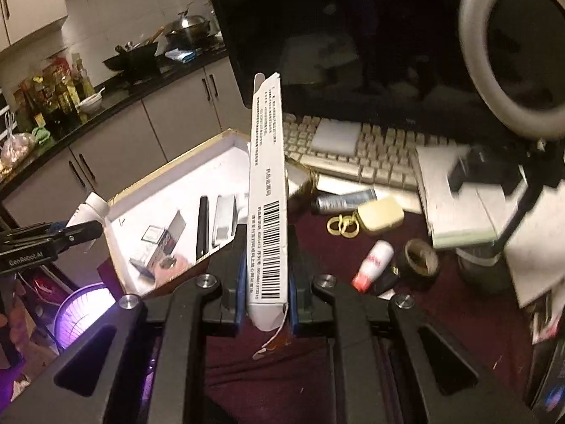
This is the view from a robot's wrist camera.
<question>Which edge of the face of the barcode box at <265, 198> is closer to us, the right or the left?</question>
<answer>the right edge</answer>
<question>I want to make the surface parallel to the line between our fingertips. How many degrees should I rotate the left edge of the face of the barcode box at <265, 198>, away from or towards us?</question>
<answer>turn it towards us by 31 degrees</answer>
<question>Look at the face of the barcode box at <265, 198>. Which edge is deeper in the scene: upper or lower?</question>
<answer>the upper edge</answer>
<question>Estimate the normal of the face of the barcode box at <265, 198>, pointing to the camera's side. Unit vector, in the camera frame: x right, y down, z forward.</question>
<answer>(-0.47, -0.30, -0.83)</answer>
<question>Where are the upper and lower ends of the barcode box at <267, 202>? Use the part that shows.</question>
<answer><268, 73> and <266, 330></answer>
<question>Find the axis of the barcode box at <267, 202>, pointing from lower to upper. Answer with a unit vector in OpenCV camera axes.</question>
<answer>(-0.02, -0.94, 0.35)</answer>
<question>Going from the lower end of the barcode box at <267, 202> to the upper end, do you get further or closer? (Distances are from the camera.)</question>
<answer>further</answer>
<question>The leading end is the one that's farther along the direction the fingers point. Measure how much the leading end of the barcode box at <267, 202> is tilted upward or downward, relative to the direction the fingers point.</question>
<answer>upward by 44 degrees</answer>
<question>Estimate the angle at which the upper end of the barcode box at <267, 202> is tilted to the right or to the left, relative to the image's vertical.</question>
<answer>to the right by 1 degree</answer>
